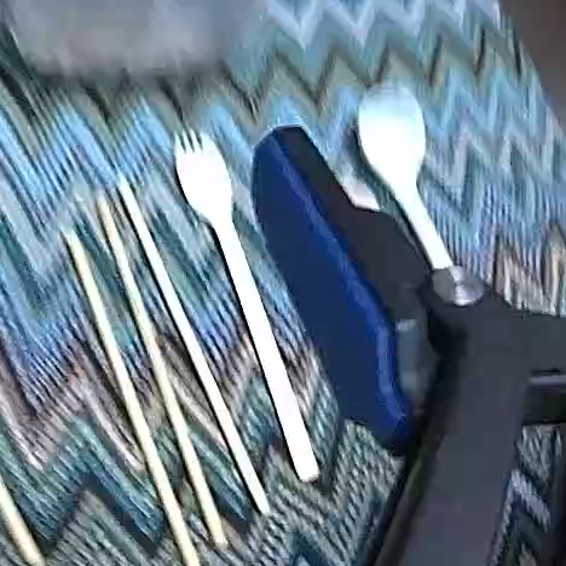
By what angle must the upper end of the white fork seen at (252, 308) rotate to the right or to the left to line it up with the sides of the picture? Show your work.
Ends: upper (187, 132); lower (312, 482)
Result: turn it to the right by 20 degrees
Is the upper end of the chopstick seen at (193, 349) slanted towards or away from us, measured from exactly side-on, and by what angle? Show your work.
Ends: upper (120, 181); lower (265, 513)
Axis, lower to upper (right, down, forward): [-0.45, -0.88, 0.14]
Result: away from us by 7 degrees
